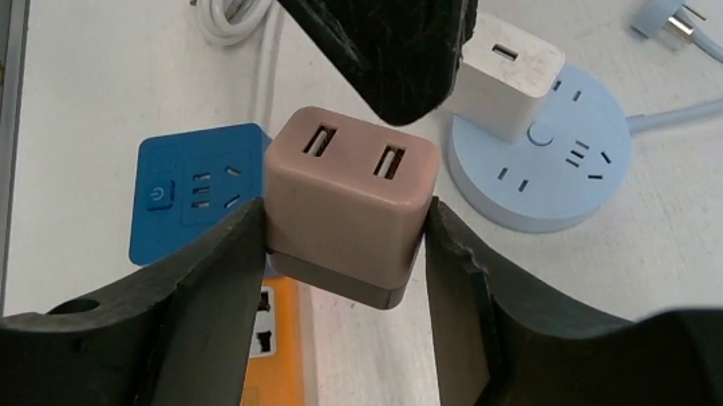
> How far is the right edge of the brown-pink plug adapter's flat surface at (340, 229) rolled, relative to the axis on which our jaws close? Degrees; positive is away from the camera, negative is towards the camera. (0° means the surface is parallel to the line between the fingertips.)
-16
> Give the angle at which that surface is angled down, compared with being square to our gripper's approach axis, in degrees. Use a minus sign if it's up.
-14
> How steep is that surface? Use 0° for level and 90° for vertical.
59 degrees
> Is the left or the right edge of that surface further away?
left
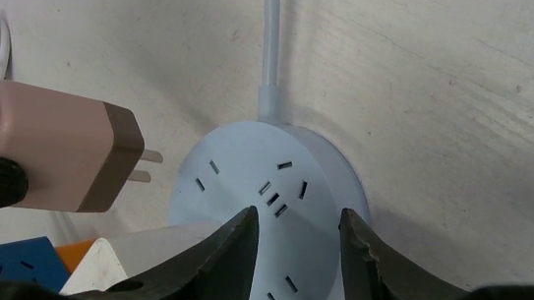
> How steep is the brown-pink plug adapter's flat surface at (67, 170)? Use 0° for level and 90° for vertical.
77 degrees
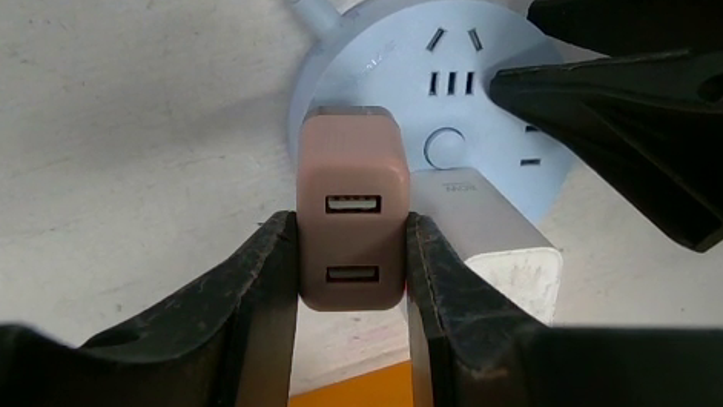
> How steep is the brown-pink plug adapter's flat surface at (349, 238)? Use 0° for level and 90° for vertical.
10 degrees
